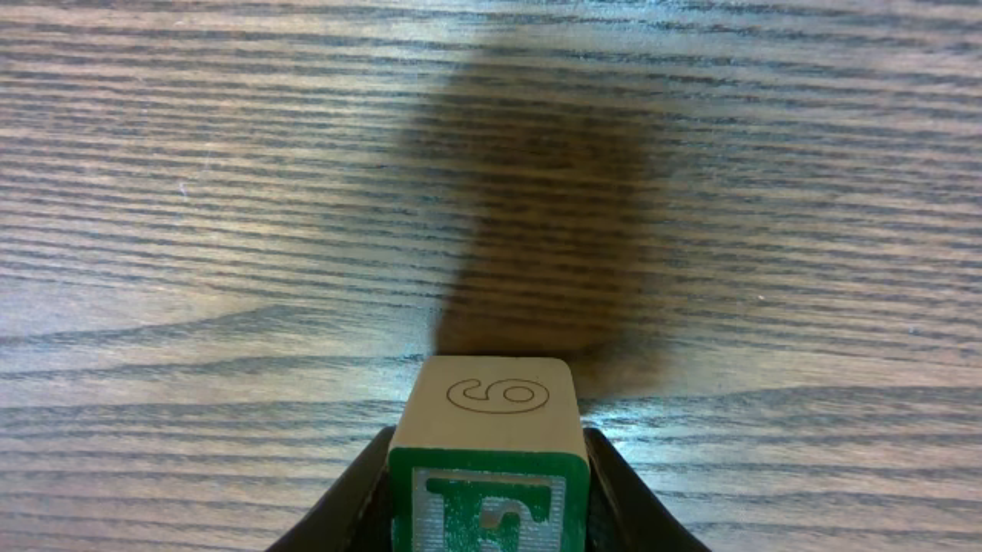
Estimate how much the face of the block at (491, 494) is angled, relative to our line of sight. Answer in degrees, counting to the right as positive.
-3
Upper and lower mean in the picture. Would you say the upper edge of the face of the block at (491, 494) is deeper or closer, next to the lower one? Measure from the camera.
closer
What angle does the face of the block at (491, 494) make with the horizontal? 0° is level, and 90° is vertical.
10°
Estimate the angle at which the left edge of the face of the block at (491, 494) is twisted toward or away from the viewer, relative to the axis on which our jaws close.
3° away
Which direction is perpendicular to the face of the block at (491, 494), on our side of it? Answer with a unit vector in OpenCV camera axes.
[-0.04, 0.20, -0.98]
